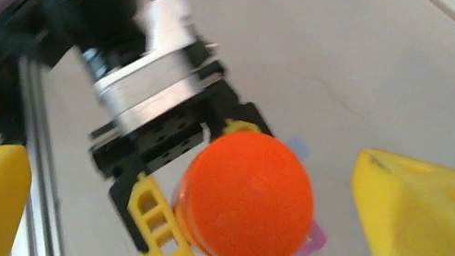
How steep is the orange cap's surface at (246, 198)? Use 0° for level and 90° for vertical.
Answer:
20 degrees
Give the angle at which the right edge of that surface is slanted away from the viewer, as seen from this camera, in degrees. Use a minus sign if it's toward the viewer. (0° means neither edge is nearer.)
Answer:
15
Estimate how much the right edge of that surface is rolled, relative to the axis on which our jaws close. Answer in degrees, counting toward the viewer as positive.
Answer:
-7
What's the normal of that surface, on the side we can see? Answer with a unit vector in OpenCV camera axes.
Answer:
(0.22, -0.15, -0.96)
